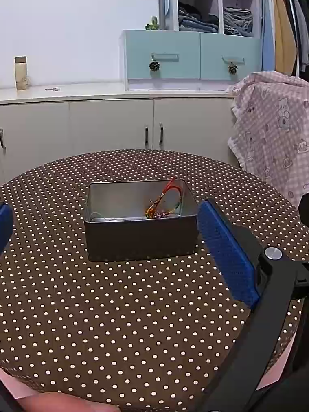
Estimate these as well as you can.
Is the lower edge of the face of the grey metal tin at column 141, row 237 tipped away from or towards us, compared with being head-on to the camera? Away.
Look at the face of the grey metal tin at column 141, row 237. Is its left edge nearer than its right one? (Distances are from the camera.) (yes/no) Yes.
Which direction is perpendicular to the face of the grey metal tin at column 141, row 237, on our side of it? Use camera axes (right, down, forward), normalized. (0.17, 0.56, -0.81)
